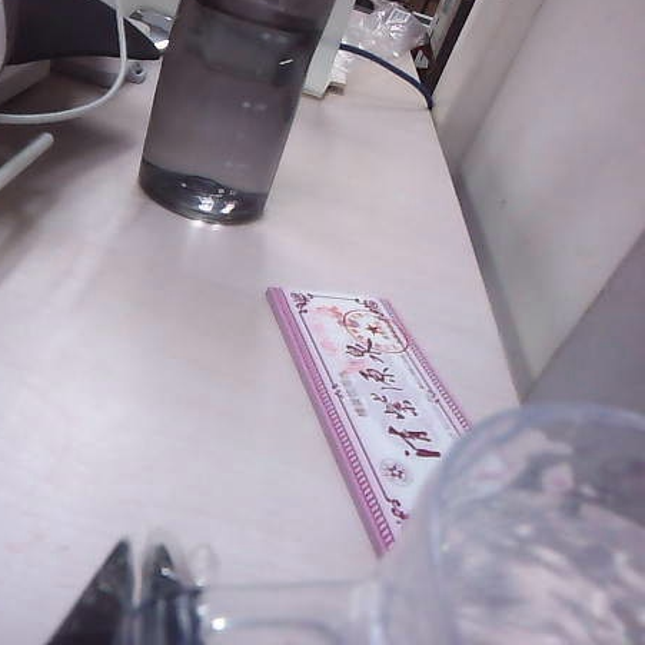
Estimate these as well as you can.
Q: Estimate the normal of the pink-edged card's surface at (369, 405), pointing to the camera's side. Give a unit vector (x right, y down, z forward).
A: [0.33, -0.78, -0.53]
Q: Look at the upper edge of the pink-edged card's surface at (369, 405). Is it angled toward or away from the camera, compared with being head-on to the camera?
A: away from the camera
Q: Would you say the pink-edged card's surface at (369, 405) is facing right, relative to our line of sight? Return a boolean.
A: true
